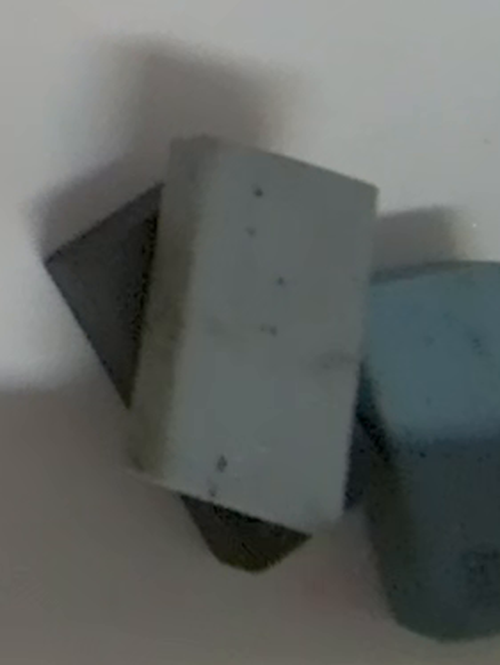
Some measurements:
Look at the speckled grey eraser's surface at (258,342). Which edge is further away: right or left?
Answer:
The right edge.
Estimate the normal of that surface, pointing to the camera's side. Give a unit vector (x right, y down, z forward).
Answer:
(0.58, 0.04, -0.82)
